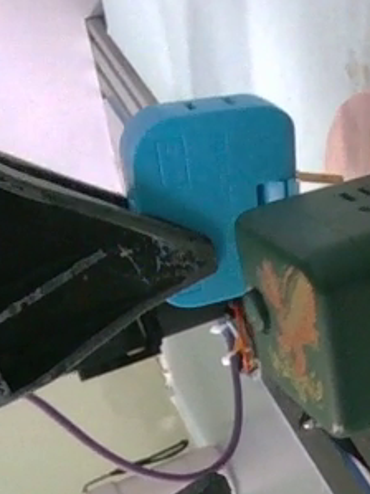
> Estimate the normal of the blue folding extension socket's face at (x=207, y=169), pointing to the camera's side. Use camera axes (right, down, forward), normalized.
x=0.29, y=0.31, z=-0.91
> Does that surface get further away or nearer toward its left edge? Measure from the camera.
Nearer.
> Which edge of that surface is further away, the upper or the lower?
The lower edge.
